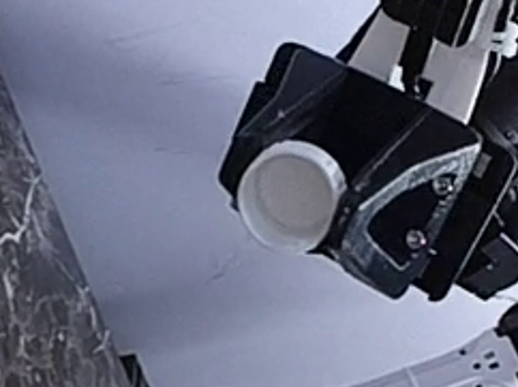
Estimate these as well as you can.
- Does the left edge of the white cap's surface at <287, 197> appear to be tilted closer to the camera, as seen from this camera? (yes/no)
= no
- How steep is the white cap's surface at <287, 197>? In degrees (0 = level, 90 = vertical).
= 65°
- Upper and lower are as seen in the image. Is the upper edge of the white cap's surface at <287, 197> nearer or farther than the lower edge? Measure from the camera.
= nearer
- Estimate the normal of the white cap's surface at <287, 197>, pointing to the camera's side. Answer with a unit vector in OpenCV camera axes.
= x=-0.33, y=0.24, z=-0.91
